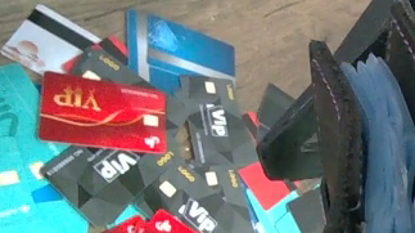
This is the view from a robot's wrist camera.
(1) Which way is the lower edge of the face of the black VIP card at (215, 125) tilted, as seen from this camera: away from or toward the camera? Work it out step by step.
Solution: Normal (right, down, forward): [0.50, -0.41, -0.76]
Result: Toward the camera
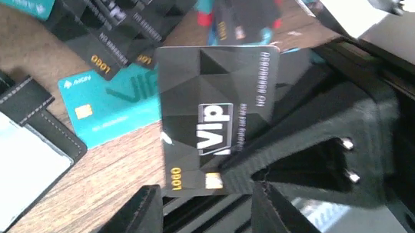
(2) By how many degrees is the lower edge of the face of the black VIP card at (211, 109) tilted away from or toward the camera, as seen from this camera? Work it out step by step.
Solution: Normal (right, down, forward): [0.09, 0.48, -0.88]
Result: 27 degrees away from the camera
